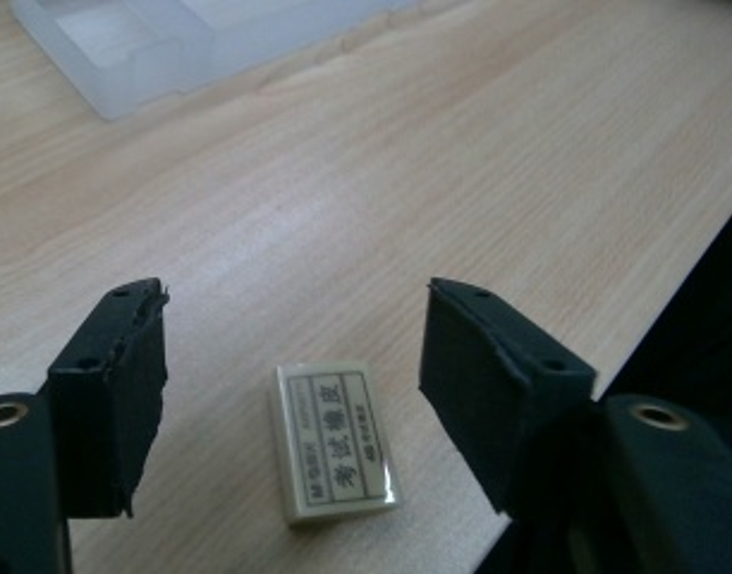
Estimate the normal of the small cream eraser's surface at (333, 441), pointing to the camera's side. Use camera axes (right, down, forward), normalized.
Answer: [0.29, -0.48, -0.83]
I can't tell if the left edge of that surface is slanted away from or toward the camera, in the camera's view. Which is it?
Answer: Toward.
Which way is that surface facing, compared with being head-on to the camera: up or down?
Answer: Up.
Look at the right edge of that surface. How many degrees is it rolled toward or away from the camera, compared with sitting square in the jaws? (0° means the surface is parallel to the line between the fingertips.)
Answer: Away by 6°.
